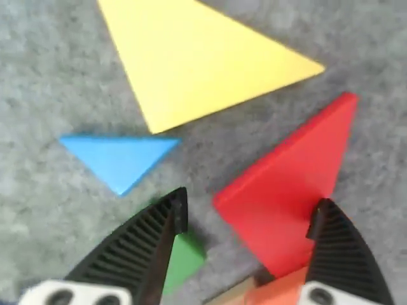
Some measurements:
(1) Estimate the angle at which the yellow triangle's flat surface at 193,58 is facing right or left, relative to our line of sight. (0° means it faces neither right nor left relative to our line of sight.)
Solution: 2 deg left
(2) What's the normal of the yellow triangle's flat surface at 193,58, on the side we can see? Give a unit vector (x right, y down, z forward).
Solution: (-0.01, 0.24, -0.97)
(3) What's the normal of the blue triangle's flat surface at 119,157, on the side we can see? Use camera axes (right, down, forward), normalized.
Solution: (-0.01, 0.23, -0.97)
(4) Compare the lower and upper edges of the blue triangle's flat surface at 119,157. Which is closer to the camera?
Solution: upper
